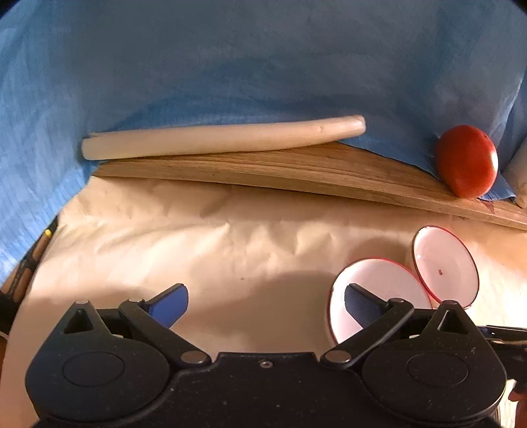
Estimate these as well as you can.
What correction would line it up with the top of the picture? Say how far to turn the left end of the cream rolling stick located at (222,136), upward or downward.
Turn it upward by 4 deg

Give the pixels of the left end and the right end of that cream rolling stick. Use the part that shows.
(82,158) and (365,136)

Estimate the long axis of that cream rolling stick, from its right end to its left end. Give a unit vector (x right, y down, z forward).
[-0.98, 0.10, -0.20]

